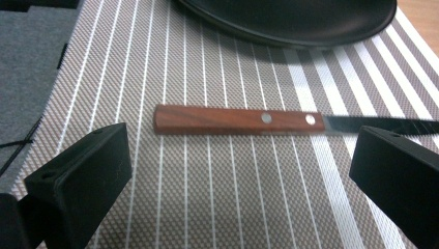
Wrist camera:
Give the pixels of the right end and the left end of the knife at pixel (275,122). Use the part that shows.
(438,125) and (153,120)
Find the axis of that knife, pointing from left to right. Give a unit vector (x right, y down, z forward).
x=0.98, y=0.01, z=0.22
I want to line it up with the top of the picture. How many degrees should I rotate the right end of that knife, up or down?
turn it 1 deg up
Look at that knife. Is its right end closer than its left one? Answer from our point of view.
no
